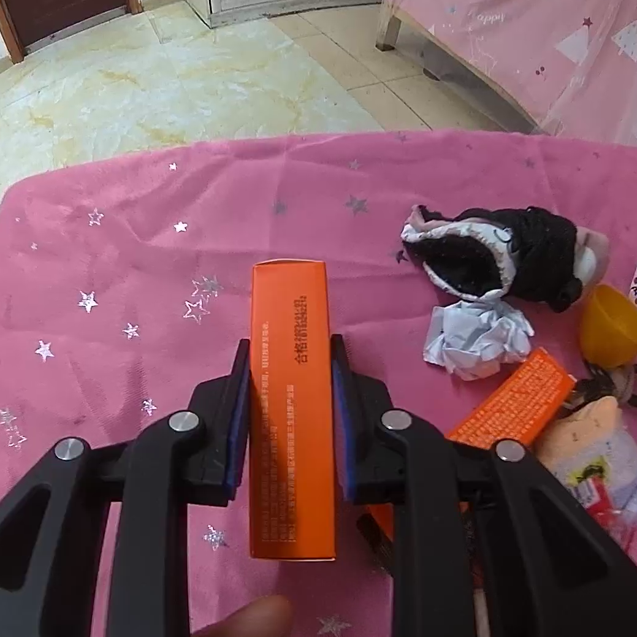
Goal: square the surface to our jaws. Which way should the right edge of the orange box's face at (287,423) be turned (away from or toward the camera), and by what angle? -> turn it away from the camera by 4°
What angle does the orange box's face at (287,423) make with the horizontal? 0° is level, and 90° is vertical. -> 5°
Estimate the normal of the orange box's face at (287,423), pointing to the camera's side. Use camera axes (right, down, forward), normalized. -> x=0.01, y=-0.37, z=-0.93
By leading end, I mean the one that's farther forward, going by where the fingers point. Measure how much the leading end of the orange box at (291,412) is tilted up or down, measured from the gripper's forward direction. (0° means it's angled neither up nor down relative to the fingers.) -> up by 43°
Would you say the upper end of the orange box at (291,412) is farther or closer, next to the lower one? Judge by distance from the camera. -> farther
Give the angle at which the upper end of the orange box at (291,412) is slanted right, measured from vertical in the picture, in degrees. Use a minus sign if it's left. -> -1
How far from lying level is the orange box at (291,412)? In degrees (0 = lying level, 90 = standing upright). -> 2°
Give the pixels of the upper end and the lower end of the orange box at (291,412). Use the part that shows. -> (287,259) and (295,561)
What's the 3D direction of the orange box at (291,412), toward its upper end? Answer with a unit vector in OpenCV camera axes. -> x=-0.06, y=-0.93, z=0.37
